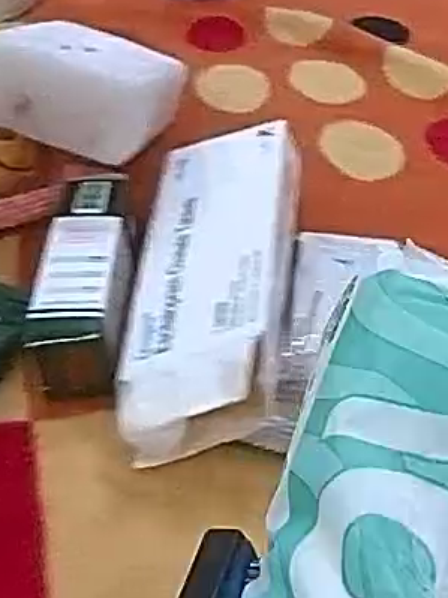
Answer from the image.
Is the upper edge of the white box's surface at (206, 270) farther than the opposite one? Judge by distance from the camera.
yes
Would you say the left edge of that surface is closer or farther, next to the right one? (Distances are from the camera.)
farther
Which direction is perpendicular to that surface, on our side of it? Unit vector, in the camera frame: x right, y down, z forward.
(-0.40, -0.72, -0.57)
